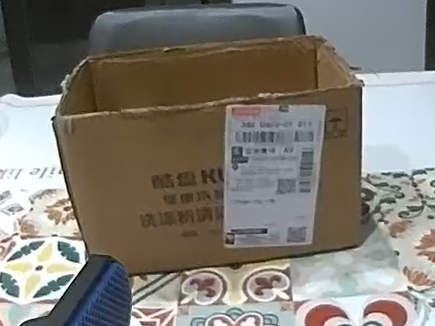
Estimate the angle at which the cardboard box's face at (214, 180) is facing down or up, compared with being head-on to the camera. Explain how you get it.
Normal (right, down, forward): [0.05, 0.48, -0.87]
Result: 31° down.
